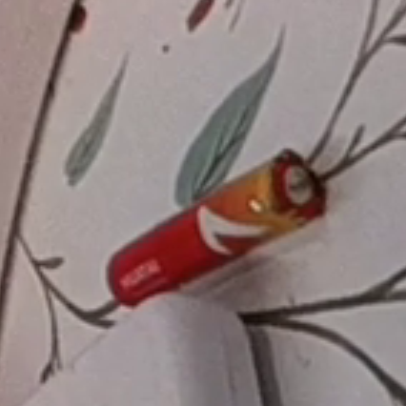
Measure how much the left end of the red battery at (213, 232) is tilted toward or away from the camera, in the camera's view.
Away from the camera by 46°

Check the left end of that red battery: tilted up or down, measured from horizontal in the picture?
Down

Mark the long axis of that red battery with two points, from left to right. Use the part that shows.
(110, 293) and (319, 177)

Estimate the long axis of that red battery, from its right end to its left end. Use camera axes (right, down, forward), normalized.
x=-0.63, y=0.33, z=0.70

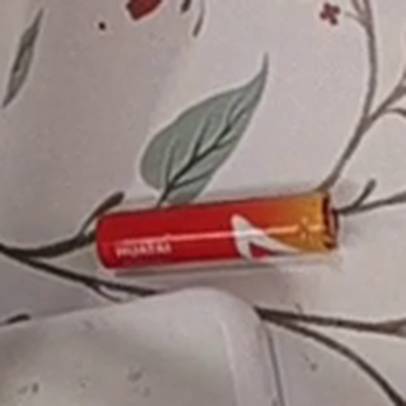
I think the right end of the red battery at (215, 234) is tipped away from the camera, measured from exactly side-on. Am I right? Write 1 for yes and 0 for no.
0

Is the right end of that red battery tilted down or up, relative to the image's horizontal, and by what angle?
Up by 6°

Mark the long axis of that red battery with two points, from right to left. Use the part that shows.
(336, 222) and (95, 247)

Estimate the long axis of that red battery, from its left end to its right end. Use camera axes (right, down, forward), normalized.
x=0.95, y=-0.13, z=-0.30

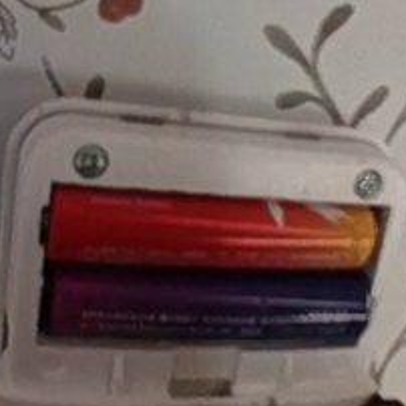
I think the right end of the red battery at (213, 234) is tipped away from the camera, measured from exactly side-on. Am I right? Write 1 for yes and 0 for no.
1

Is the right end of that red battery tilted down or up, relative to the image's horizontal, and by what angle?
Down by 3°

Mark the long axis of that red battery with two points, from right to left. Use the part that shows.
(380, 239) and (47, 224)

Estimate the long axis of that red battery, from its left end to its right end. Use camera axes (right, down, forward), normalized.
x=0.96, y=0.06, z=0.29

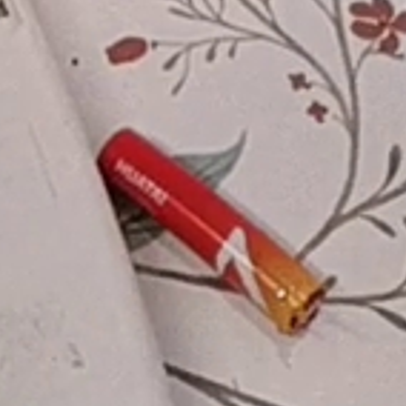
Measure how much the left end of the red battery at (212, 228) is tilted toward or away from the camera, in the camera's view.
Away from the camera by 16°

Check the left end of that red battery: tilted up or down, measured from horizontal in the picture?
Up

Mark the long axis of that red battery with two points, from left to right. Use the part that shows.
(106, 146) and (314, 316)

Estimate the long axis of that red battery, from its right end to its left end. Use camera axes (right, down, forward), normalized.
x=-0.76, y=-0.57, z=0.30

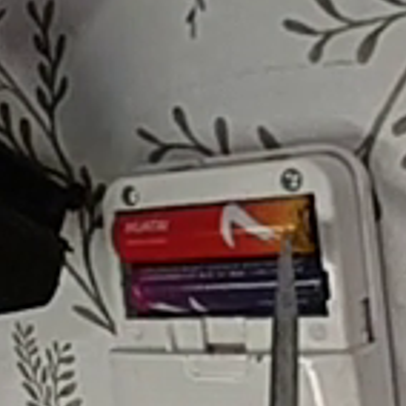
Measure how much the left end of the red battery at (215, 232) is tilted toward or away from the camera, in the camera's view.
Away from the camera by 35°

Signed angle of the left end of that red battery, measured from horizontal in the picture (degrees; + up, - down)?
-7

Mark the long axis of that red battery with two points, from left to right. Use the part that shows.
(114, 244) and (316, 219)

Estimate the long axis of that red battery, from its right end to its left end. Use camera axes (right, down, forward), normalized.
x=-0.81, y=0.12, z=0.57

